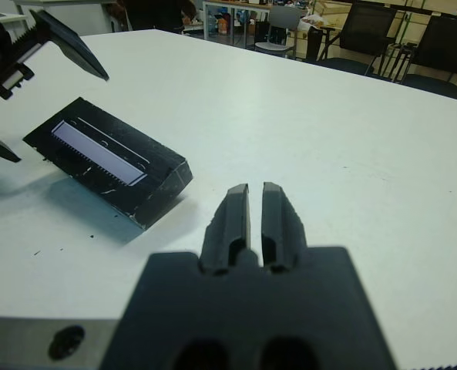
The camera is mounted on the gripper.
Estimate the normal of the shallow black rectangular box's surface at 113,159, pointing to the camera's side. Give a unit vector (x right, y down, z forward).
x=-0.08, y=-0.49, z=-0.87
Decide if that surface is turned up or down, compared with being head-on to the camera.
Up.
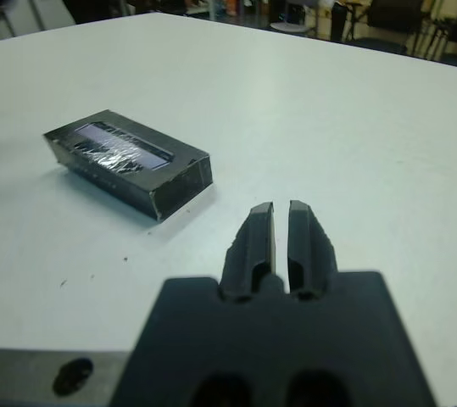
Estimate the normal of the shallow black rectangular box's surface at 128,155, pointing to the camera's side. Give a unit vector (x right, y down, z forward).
x=-0.07, y=-0.73, z=-0.68
